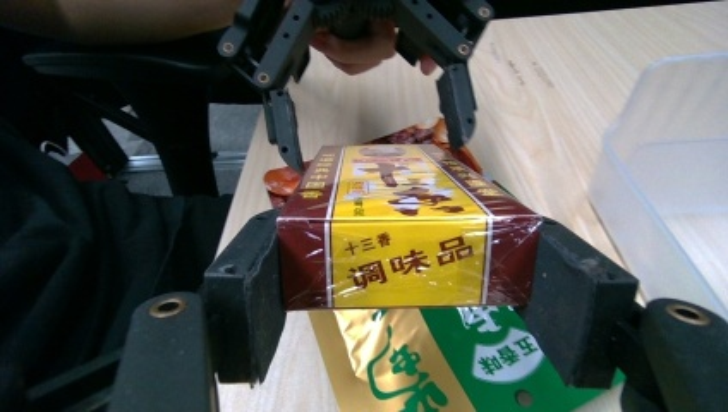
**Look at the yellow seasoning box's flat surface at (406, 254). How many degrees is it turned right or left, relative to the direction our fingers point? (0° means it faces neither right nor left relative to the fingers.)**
right by 1°

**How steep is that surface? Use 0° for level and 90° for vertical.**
57°

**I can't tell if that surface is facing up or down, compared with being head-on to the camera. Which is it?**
down

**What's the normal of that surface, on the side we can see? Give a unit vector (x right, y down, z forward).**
x=0.03, y=0.22, z=-0.97

